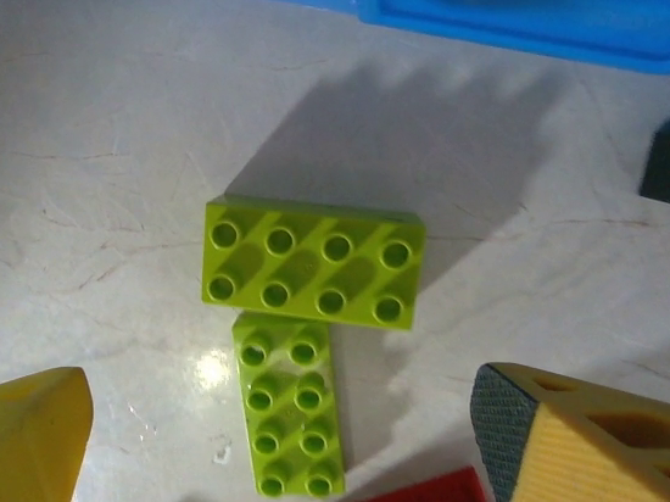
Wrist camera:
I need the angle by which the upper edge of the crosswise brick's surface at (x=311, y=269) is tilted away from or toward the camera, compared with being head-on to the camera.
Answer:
Toward by 14 degrees
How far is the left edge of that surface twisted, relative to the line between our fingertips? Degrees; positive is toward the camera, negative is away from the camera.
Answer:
-7
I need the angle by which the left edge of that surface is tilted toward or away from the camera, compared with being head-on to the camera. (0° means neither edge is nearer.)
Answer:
Away by 3 degrees
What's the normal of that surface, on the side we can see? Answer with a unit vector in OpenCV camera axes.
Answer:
[-0.01, 0.21, -0.98]
